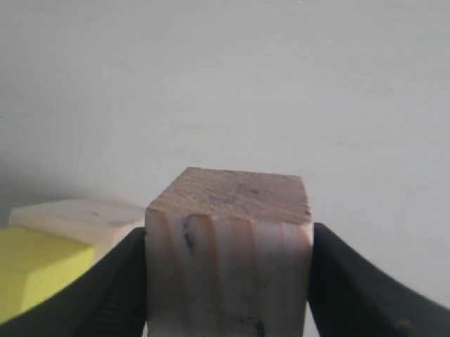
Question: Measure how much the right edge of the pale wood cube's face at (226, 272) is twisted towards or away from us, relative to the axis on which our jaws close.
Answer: 10 degrees towards us

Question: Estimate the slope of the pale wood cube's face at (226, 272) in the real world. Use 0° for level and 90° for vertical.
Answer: 14 degrees

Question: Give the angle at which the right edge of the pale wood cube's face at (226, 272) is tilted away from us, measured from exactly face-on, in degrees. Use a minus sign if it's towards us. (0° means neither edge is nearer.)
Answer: -10

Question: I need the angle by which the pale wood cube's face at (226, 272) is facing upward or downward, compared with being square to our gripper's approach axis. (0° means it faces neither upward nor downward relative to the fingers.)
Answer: 7 degrees upward

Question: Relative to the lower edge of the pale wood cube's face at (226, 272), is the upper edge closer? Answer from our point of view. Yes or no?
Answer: Yes

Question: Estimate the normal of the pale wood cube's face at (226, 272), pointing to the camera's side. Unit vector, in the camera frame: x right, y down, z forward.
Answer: (-0.15, 0.27, -0.95)

